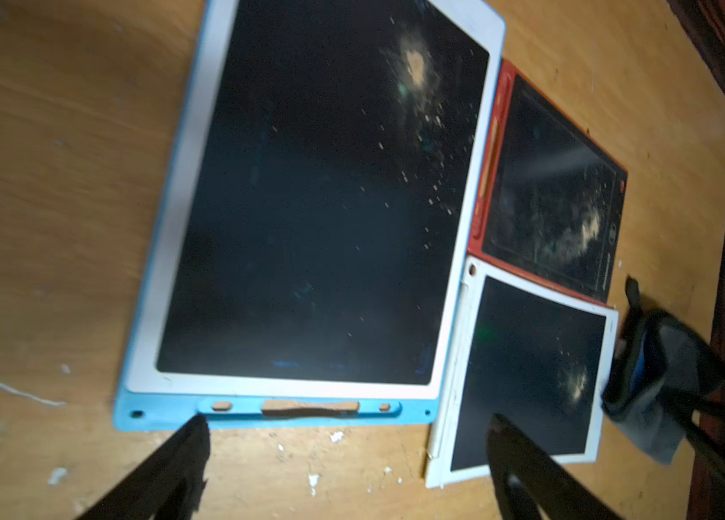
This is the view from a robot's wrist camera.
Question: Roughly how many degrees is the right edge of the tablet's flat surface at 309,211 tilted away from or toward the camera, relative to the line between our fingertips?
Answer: 27° away from the camera

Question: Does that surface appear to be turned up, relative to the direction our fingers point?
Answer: Yes

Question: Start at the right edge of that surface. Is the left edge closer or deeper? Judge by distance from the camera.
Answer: Closer

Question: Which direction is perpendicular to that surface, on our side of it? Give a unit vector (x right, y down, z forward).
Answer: (0.52, 0.05, -0.85)

